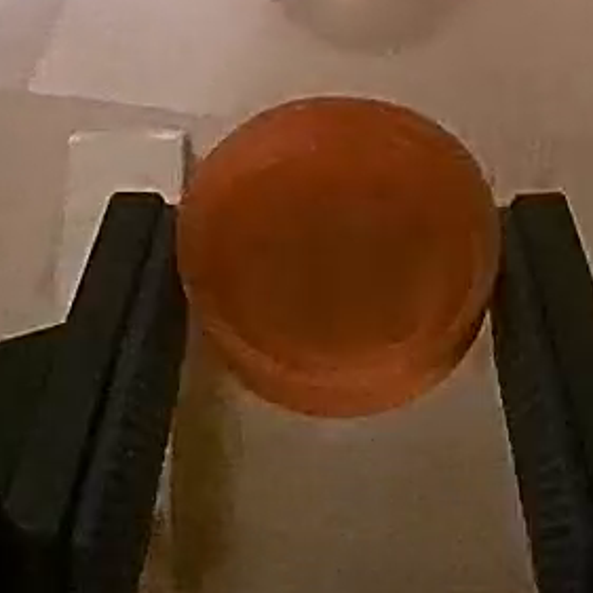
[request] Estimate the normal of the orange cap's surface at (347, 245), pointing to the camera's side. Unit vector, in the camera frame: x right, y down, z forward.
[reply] x=-0.12, y=-0.25, z=-0.96
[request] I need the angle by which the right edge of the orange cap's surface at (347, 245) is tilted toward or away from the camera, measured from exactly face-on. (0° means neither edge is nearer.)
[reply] toward by 5 deg
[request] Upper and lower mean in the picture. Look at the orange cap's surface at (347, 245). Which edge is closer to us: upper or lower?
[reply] lower
